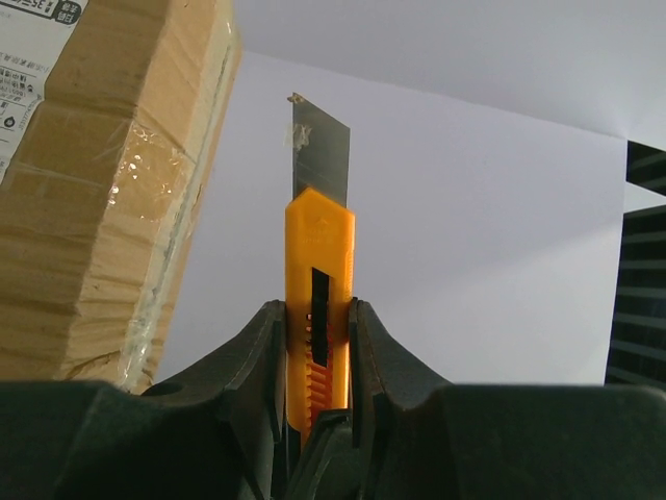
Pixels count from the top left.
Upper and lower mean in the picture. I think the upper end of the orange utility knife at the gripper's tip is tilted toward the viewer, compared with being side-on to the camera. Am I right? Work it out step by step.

Ends: upper (x=322, y=95); lower (x=314, y=446)
Axis, lower to upper (right, down, forward): [0.03, -0.98, -0.18]
Result: Yes

